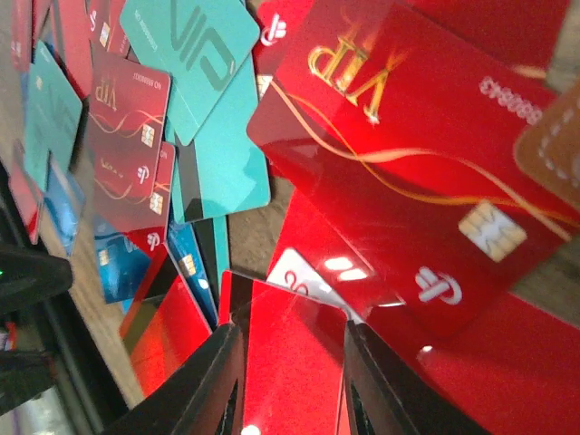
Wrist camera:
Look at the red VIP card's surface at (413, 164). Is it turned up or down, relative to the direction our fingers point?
Up.

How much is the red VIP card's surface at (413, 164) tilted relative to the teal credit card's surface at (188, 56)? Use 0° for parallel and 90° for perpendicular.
1 degree.

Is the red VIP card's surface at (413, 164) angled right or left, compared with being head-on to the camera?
Left.

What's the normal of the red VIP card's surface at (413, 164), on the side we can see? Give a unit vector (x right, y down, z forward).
[-0.63, 0.07, -0.77]

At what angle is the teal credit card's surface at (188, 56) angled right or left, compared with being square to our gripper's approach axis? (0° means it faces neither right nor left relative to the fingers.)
Left by 40 degrees.

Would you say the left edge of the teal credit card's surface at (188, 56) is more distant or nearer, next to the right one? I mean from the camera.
More distant.

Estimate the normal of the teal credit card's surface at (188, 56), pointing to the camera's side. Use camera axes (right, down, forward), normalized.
[-0.63, 0.05, -0.78]

